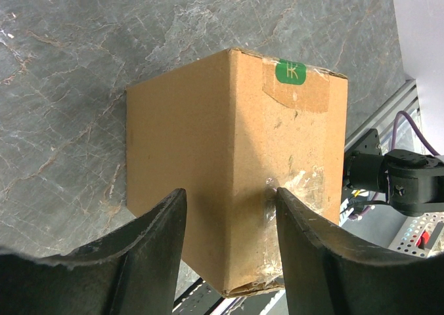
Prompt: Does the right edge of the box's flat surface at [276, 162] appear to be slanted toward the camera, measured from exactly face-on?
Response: no

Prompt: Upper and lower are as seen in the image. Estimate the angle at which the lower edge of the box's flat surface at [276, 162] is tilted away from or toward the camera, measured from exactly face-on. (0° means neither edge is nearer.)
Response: away by 9 degrees

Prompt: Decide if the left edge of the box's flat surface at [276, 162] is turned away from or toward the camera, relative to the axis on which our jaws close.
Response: toward

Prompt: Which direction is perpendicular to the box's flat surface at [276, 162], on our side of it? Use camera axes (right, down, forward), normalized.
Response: x=0.54, y=0.09, z=-0.83

